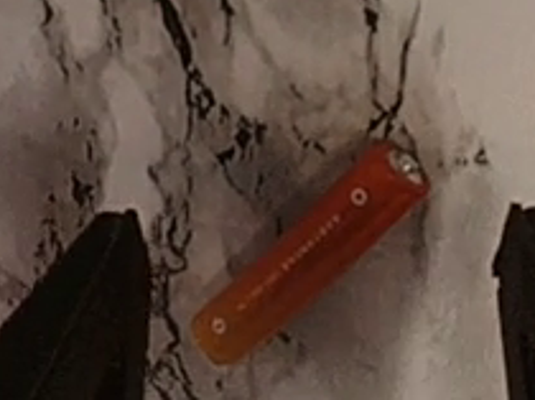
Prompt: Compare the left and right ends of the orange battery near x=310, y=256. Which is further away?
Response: Left

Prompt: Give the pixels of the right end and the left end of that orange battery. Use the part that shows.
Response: x=410, y=153 and x=206, y=356

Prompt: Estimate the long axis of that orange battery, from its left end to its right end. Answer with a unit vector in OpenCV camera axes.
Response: x=0.59, y=-0.65, z=-0.48

